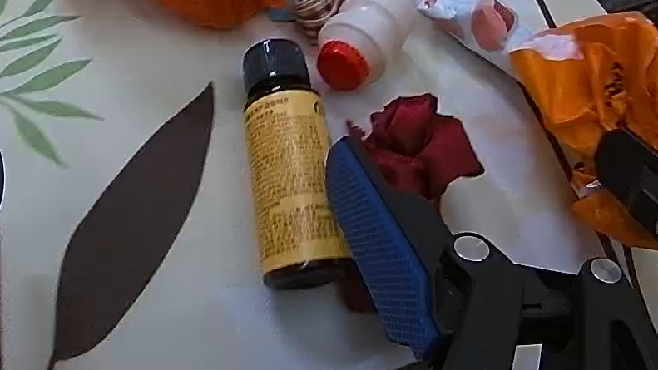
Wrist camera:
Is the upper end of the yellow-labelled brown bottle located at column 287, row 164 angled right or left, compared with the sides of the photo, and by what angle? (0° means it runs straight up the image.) left by 8°
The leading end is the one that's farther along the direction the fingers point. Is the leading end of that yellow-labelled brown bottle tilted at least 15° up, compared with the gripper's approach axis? yep
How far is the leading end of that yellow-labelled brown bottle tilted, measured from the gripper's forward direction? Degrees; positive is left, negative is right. 0
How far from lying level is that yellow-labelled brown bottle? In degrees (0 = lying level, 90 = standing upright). 3°
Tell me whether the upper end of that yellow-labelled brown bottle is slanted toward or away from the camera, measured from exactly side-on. away from the camera
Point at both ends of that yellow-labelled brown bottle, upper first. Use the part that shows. column 266, row 40 and column 303, row 289
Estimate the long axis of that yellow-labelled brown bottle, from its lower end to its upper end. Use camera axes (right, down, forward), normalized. (-0.18, -0.91, 0.38)
